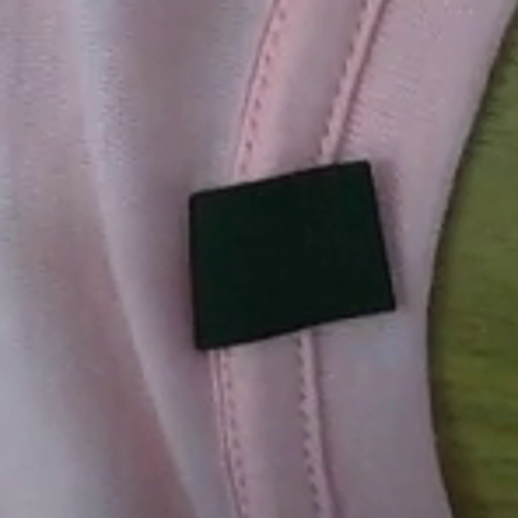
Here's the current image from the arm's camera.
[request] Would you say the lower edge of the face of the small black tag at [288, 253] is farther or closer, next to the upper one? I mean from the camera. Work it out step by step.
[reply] Normal (right, down, forward): (-0.19, 0.25, -0.95)
Result: farther
